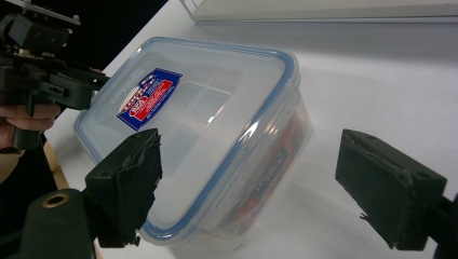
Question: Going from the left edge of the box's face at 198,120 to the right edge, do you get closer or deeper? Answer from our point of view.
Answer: Closer.

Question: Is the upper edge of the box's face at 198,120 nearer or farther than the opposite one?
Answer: Farther.

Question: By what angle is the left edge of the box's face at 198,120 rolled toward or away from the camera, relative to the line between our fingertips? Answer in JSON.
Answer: {"direction": "away", "degrees": 28}

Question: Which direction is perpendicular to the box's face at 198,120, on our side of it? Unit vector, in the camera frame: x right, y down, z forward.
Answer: [-0.46, -0.50, -0.73]

